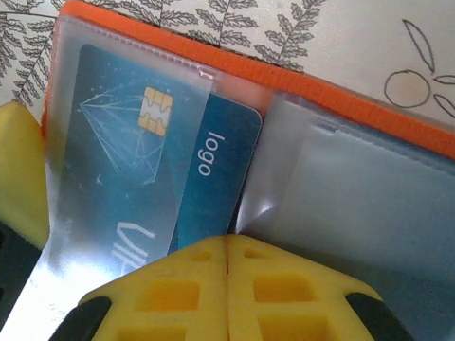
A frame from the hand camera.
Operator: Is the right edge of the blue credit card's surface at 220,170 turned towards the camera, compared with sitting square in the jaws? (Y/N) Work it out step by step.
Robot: Normal (right, down, forward): [-0.36, 0.34, -0.87]
Line between the fingertips: [1.00, -0.02, 0.01]
Result: Y
